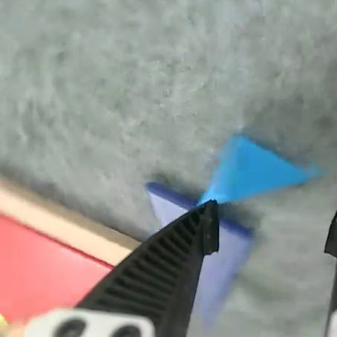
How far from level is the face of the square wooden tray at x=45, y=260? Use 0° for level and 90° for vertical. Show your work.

Normal (right, down, forward): x=-0.29, y=0.18, z=-0.94
Up: x=-0.25, y=0.18, z=-0.95
Result: 3°

